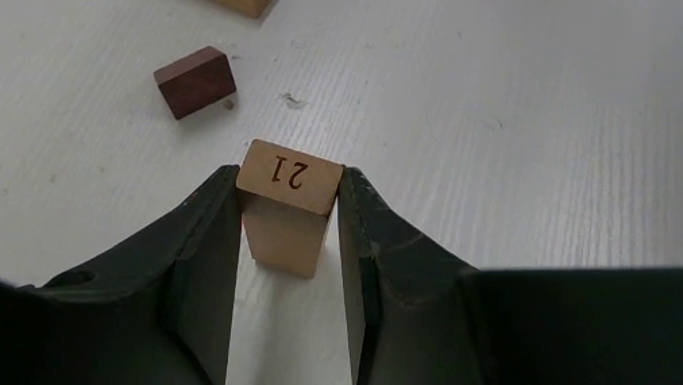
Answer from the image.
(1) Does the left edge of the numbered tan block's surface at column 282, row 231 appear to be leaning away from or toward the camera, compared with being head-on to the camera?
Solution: away
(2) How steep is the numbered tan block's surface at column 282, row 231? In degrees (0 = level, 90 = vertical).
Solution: 89 deg
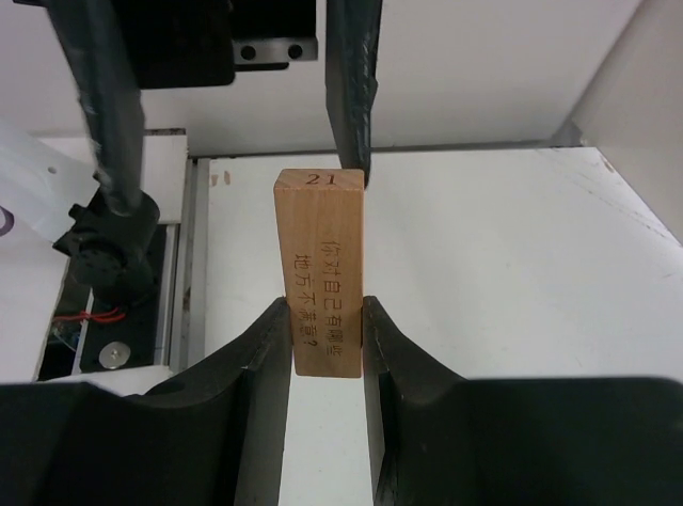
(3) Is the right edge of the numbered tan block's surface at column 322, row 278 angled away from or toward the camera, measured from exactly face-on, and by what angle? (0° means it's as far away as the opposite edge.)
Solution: 3 deg toward
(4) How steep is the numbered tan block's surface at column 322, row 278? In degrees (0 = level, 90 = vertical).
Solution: 72 deg
